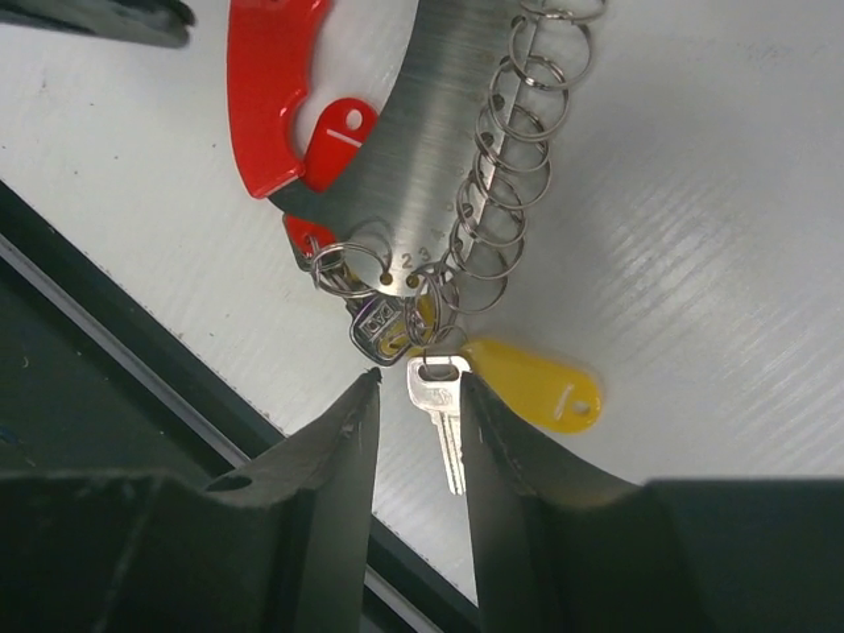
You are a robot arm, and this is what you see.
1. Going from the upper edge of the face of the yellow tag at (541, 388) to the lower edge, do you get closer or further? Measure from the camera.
Further
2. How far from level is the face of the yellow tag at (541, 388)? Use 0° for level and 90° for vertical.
2°
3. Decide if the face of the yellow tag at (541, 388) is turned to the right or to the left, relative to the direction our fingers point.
Left
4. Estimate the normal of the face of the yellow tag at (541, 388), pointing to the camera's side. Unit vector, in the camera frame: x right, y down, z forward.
(-0.22, 0.24, -0.95)
